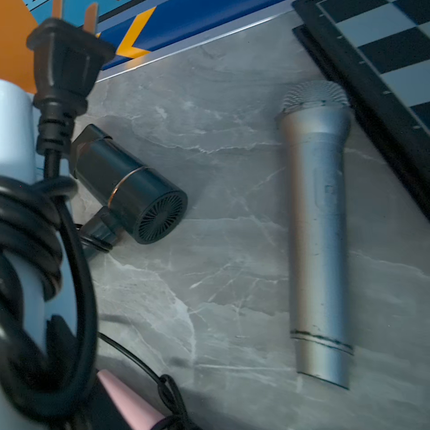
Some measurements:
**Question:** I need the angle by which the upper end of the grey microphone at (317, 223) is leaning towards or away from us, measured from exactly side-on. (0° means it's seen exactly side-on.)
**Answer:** 21 degrees away from us

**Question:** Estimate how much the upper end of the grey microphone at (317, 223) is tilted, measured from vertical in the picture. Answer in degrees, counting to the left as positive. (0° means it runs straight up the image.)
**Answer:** 2

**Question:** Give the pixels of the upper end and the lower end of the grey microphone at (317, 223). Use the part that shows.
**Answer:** (313, 80) and (322, 380)

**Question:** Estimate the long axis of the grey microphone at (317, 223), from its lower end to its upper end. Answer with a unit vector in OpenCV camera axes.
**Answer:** [0.11, -0.94, 0.33]

